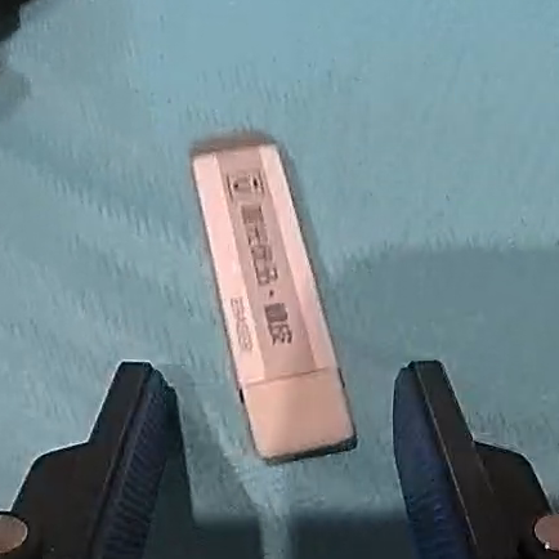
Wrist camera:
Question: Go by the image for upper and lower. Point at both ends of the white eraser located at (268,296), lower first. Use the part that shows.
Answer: (310,456) and (227,135)

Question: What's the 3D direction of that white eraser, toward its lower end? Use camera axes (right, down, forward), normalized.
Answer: (0.24, 0.91, -0.34)

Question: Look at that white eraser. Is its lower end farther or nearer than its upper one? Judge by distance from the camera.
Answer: nearer

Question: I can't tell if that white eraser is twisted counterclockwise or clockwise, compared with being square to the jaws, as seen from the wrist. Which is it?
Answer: counterclockwise

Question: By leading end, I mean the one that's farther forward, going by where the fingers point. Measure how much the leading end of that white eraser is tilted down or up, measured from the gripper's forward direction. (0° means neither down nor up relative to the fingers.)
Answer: 47° up

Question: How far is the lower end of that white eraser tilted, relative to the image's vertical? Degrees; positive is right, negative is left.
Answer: 14

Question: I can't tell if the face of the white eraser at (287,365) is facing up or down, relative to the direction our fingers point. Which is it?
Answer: up

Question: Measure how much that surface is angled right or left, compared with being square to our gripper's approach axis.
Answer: 2° left

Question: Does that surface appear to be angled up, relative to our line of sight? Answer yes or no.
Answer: yes

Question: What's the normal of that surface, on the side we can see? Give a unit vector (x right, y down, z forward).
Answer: (-0.03, -0.27, -0.96)

